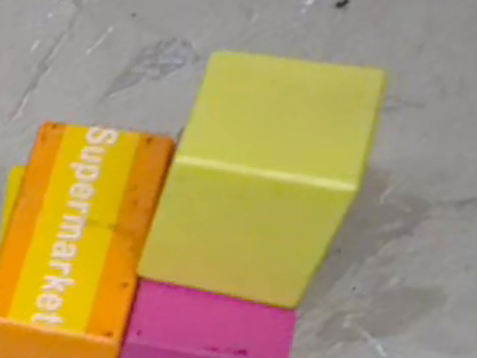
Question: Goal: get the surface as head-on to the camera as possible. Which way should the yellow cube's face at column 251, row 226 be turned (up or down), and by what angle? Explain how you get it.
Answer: Normal (right, down, forward): (-0.13, 0.64, -0.76)
Result: Turn it up by 42°.

